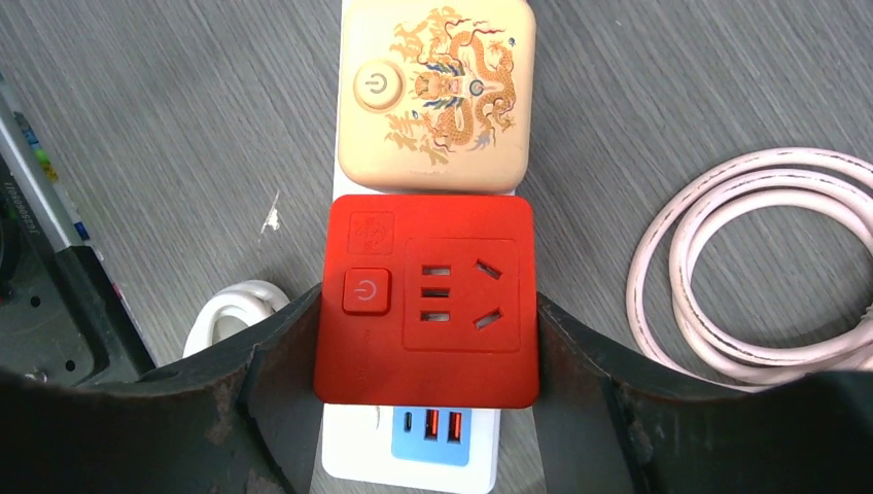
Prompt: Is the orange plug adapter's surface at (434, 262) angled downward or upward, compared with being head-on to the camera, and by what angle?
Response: 10° upward

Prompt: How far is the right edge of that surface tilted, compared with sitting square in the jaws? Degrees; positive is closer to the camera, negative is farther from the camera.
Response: 2

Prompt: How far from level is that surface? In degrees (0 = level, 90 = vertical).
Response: 16°

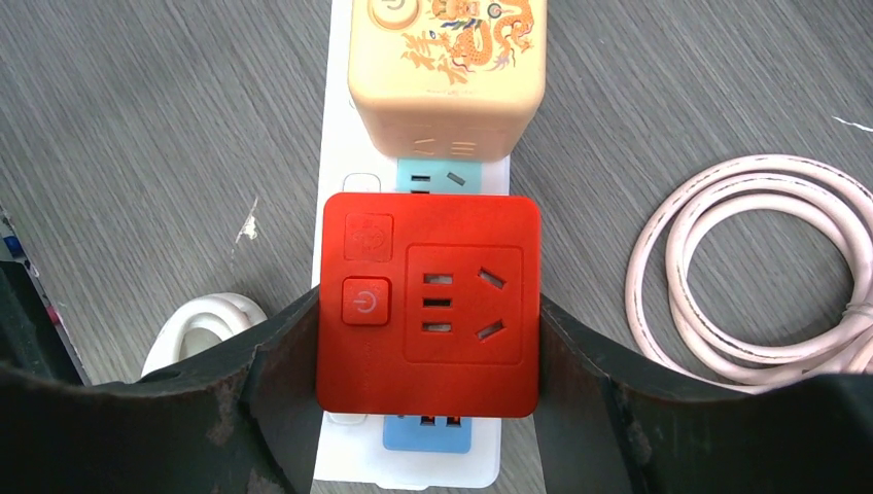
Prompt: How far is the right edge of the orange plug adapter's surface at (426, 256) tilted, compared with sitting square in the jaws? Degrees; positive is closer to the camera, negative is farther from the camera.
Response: 0

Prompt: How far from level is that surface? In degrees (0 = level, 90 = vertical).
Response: 1°

